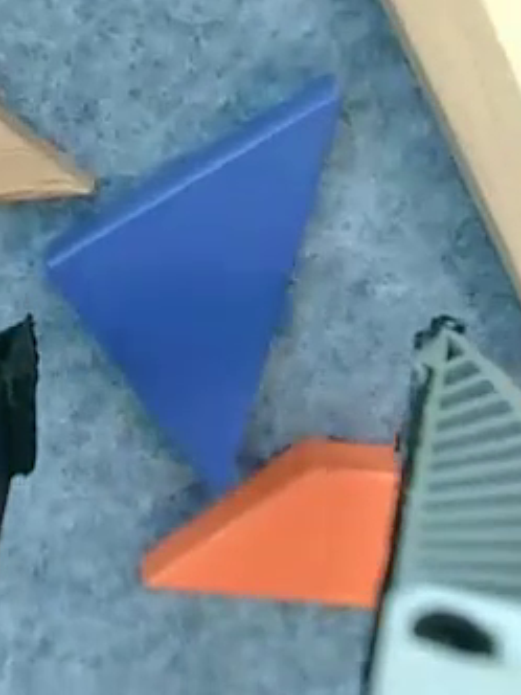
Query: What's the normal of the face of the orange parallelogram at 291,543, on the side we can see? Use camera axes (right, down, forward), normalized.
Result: (0.15, 0.46, -0.87)
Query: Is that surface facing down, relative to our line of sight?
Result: yes
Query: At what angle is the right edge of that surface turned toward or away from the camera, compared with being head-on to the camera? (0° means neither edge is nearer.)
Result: 12° away from the camera
